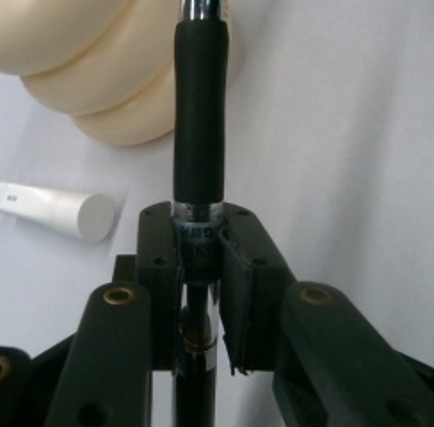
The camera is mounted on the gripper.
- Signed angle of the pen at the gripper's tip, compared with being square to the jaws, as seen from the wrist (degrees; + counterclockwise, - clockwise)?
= 1
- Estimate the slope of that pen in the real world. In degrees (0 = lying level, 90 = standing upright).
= 26 degrees.
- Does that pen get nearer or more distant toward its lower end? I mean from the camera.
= More distant.
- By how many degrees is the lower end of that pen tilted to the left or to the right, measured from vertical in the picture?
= 0 degrees.
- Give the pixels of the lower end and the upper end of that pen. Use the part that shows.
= (198,425) and (200,0)
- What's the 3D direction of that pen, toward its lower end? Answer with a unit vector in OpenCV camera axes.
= [-0.01, 0.99, 0.16]
